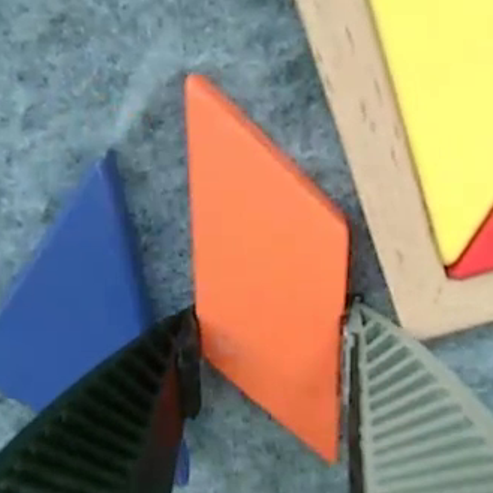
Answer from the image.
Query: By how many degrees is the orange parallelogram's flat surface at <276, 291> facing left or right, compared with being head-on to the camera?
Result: Left by 11°
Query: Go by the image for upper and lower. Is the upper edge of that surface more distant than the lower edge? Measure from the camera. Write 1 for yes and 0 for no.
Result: 0
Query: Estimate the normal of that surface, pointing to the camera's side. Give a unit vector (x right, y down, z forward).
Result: [-0.21, 0.45, -0.87]
